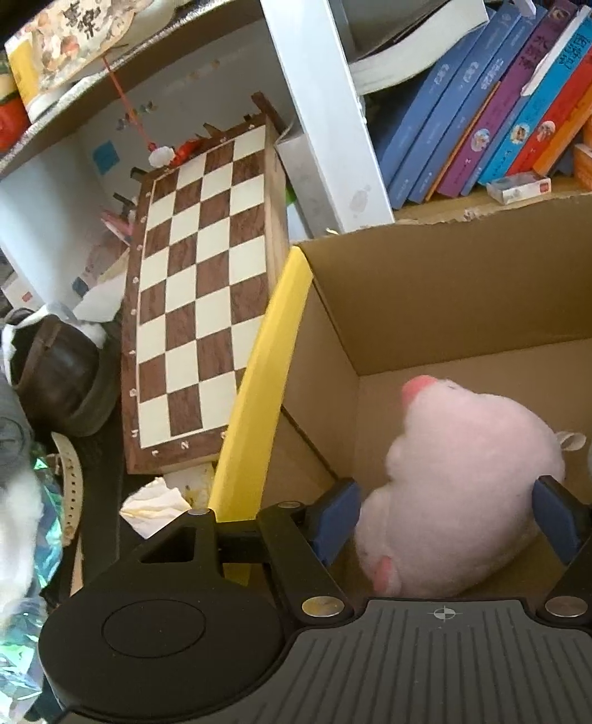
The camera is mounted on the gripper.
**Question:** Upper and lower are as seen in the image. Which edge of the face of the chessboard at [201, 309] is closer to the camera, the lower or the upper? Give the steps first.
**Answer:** Normal (right, down, forward): (-0.42, -0.24, -0.88)
Result: lower

